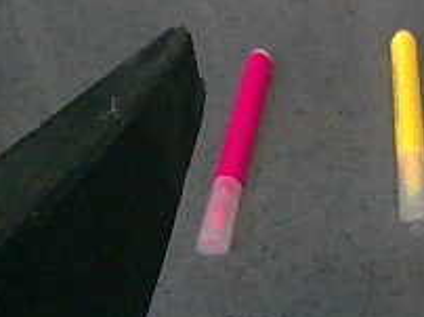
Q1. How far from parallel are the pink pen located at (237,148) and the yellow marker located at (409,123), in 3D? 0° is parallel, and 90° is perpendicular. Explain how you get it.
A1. Ends: upper (263,49); lower (209,255)
Axis, lower to upper (right, down, forward): (0.20, -0.77, 0.61)
Other ends: upper (402,30); lower (415,221)
Other axis, lower to upper: (0.10, -0.78, 0.62)
Result: 6 deg

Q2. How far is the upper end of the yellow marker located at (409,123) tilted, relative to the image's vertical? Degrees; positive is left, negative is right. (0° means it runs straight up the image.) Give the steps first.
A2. Ends: upper (402,30); lower (415,221)
Result: 4

